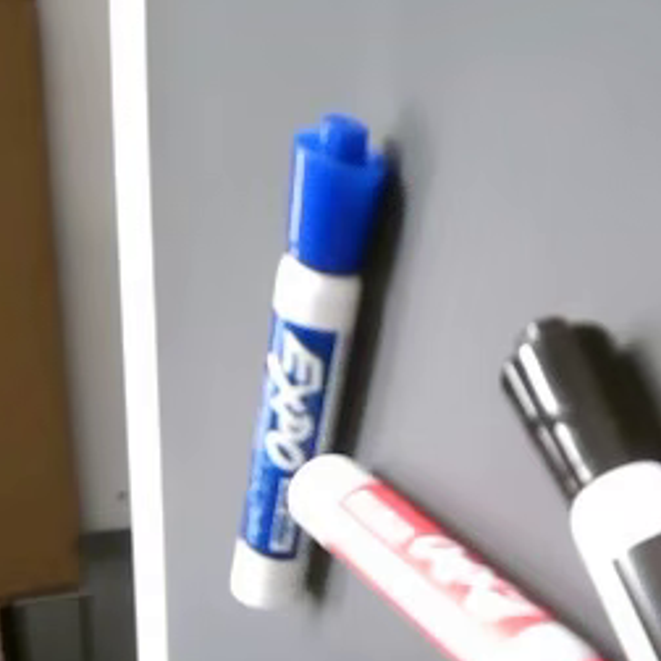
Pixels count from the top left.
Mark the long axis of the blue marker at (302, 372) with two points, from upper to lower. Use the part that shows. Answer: (354, 119) and (253, 607)
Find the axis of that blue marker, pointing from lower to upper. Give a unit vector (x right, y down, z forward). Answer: (0.22, -0.86, -0.46)
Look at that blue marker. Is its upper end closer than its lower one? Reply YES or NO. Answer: YES
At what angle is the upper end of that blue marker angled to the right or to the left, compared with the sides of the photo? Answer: to the right by 12 deg
